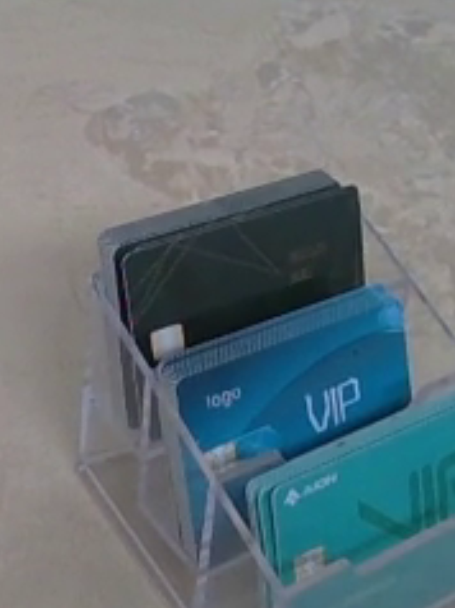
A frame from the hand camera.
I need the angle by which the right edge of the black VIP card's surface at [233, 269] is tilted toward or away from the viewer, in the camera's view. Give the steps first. Normal (right, down, forward): (0.64, 0.12, -0.76)
Result: away by 40°
